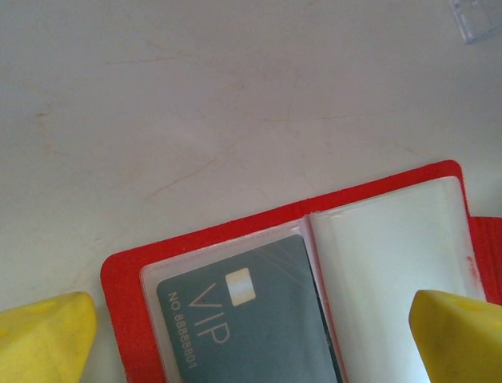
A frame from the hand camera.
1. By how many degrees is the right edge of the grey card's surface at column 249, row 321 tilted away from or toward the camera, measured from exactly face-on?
Away from the camera by 18 degrees.
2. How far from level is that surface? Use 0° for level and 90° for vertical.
2 degrees.
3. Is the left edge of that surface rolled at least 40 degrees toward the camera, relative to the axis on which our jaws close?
No.
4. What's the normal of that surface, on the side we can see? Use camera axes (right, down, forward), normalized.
[0.31, -0.13, -0.94]
